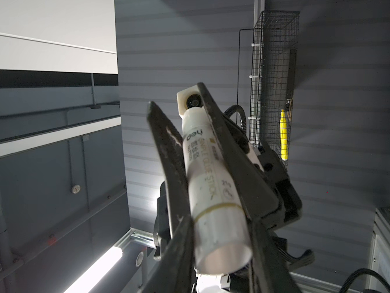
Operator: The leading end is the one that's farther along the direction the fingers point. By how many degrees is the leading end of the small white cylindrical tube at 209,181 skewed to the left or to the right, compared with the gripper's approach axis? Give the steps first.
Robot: Ends: upper 191,107; lower 231,273
Axis, lower to upper (right, down, forward): (-0.15, -0.65, 0.74)
Fingers: (0.11, -0.58, 0.81)
Result: left by 15 deg
